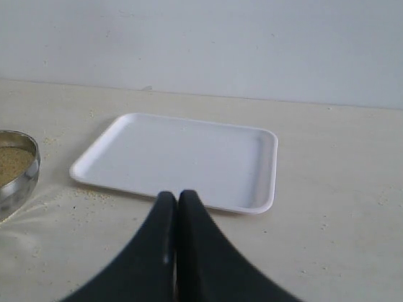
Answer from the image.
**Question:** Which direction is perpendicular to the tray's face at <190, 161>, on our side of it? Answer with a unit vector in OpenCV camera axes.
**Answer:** (0.02, -0.84, -0.55)

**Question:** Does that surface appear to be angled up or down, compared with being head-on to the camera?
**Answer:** Up

